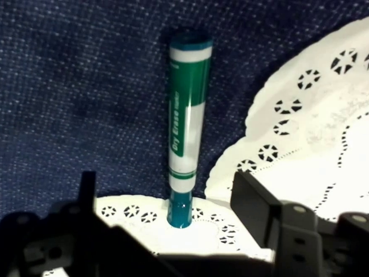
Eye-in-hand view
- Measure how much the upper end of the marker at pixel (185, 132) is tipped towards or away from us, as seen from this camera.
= 39° towards.
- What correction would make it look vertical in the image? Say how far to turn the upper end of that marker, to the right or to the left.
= Turn it 4° left.
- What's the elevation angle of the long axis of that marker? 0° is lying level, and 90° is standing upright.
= 0°.
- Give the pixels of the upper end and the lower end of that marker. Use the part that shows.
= (192, 32) and (178, 227)
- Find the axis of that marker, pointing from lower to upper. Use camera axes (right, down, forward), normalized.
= [0.05, -0.81, -0.59]
